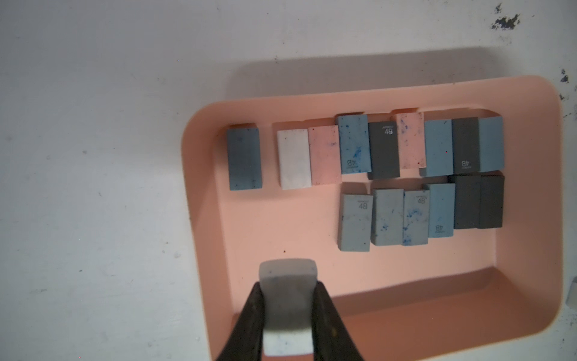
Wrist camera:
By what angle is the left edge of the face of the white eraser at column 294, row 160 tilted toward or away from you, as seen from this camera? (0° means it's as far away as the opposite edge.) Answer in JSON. {"direction": "toward", "degrees": 8}
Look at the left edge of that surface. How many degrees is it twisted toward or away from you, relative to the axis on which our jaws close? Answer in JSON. {"direction": "toward", "degrees": 6}
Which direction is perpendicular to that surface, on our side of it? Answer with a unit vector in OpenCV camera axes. (0.11, 0.08, -0.99)
